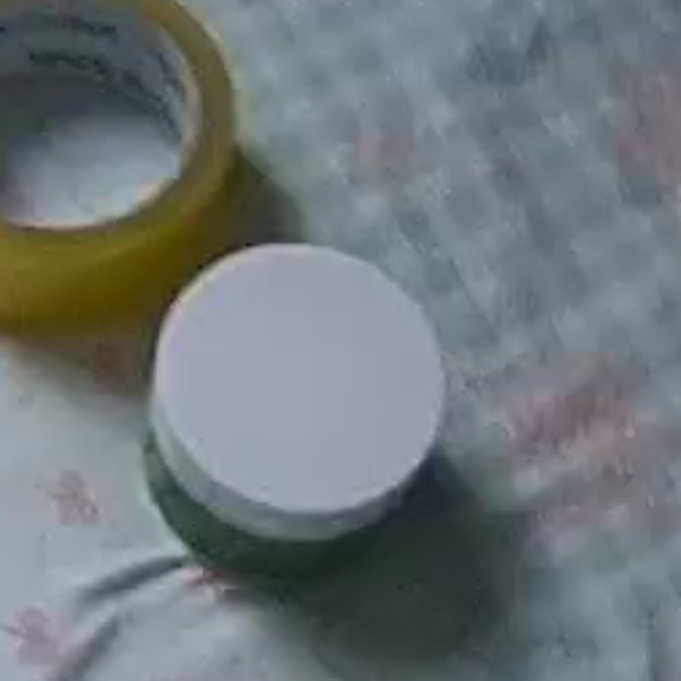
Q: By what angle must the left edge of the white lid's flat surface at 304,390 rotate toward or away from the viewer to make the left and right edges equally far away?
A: turn it 10 deg away from the viewer
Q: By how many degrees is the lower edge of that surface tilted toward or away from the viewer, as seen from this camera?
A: 24 deg toward the viewer
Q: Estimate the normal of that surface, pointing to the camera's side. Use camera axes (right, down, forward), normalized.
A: [0.17, -0.43, -0.89]
